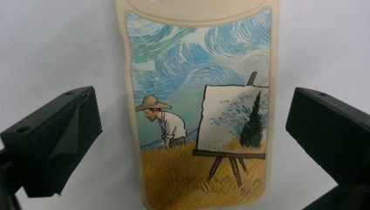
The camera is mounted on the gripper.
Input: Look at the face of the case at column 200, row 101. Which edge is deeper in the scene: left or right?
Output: right
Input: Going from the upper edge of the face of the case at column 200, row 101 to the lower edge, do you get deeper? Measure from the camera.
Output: yes
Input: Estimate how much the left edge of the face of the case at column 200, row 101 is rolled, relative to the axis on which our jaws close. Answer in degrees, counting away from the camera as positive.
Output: -5
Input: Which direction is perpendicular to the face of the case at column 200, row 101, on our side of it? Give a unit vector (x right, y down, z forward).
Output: [0.08, 0.20, -0.98]
